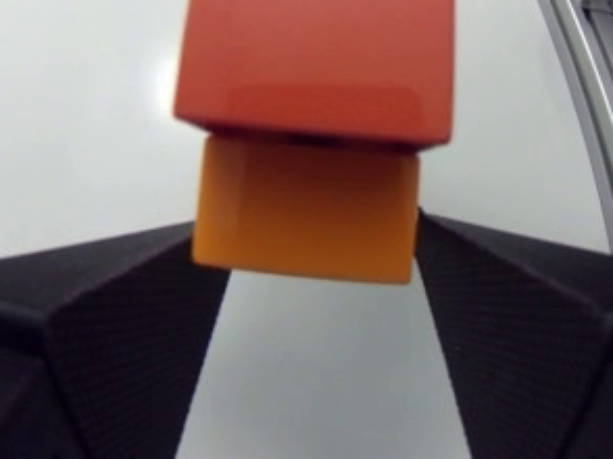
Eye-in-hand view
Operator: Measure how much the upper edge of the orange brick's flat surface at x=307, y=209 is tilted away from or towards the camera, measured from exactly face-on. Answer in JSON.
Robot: {"direction": "towards", "degrees": 7}
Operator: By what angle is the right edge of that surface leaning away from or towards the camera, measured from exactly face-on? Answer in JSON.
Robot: {"direction": "towards", "degrees": 3}
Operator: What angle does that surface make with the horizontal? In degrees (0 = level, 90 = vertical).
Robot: 25 degrees
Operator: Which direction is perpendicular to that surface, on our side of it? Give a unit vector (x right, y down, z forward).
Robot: (-0.05, 0.17, -0.98)
